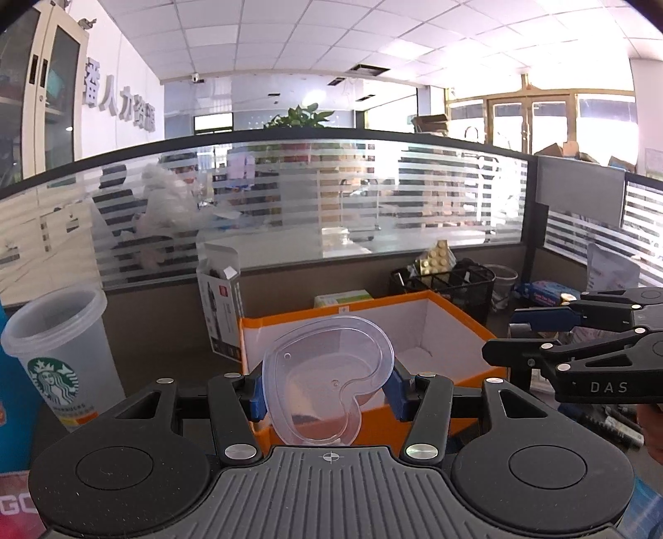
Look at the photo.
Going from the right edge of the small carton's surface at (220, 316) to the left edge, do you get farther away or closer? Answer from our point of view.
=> Farther away.
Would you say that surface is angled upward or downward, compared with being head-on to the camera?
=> Down.
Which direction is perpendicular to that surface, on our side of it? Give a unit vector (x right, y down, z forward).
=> (-0.44, 0.34, -0.83)
